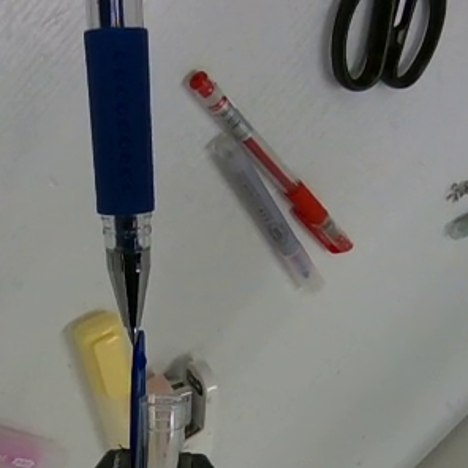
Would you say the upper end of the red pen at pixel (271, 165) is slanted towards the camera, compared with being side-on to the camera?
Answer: yes
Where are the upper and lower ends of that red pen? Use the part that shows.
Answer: (193, 73) and (345, 252)
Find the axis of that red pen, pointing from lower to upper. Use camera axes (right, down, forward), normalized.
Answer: (-0.54, -0.51, -0.67)
